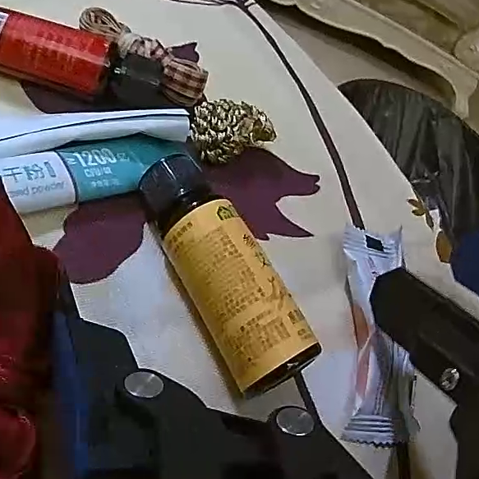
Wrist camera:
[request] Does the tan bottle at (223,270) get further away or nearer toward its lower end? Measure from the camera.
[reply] Nearer
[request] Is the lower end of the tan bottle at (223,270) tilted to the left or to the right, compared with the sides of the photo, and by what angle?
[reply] 30° to the right
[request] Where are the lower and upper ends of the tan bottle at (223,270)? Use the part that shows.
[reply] (283,381) and (157,161)
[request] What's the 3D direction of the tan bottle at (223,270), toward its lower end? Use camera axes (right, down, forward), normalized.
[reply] x=0.52, y=0.78, z=-0.34
